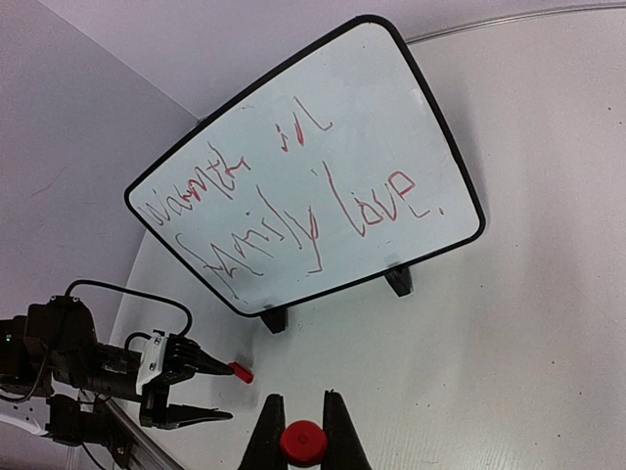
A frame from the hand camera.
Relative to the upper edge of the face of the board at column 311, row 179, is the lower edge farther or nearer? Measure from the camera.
Farther.
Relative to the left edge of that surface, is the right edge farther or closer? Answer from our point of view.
Closer.
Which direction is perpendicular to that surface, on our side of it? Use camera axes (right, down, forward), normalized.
(-0.15, 0.64, -0.75)
